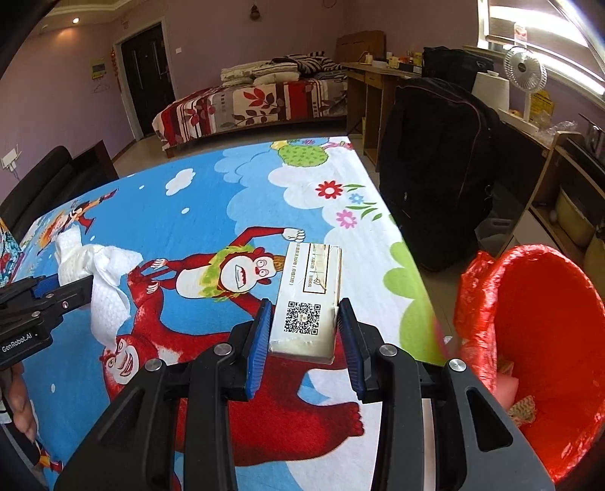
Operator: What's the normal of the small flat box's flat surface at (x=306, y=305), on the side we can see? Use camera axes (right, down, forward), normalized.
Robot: [-0.04, -0.57, -0.82]
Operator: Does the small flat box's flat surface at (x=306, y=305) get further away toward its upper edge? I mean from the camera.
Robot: Yes
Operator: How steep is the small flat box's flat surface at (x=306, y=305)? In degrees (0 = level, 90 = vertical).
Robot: 9 degrees
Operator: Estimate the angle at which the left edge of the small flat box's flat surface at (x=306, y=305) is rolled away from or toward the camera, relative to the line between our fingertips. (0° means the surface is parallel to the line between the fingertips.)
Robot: Away by 2 degrees
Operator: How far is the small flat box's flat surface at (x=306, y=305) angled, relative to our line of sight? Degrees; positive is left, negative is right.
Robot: 1
